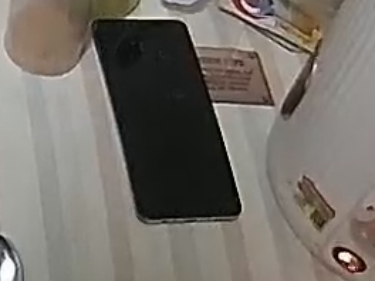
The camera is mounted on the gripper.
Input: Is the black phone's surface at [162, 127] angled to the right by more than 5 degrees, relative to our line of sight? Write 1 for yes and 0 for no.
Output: 1
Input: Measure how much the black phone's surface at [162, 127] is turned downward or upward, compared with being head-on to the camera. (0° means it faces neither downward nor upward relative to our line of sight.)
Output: Upward by 35 degrees.
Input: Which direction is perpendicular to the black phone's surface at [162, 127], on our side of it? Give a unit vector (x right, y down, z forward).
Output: (0.29, -0.54, -0.79)
